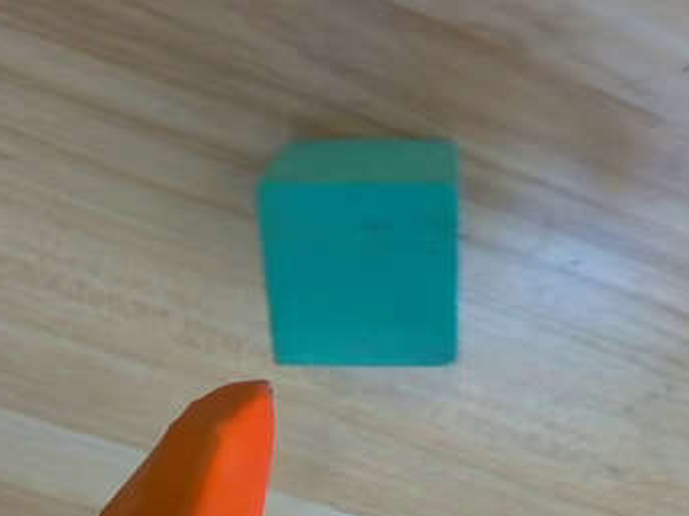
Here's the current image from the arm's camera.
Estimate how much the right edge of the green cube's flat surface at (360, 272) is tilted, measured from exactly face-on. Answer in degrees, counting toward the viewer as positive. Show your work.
Normal (right, down, forward): [-0.10, 0.33, -0.94]
Result: 5
